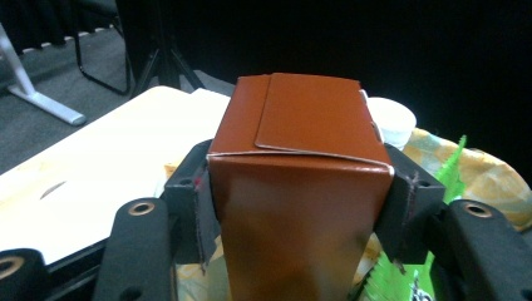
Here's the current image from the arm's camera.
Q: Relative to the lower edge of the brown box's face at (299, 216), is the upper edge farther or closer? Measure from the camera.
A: Closer.
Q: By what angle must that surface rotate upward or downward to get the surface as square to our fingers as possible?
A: Turn it upward by 12°.
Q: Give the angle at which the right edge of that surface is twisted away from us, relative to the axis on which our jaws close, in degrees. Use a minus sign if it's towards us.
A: -3
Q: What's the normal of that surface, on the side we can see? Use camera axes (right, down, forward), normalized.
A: (-0.06, 0.50, -0.87)
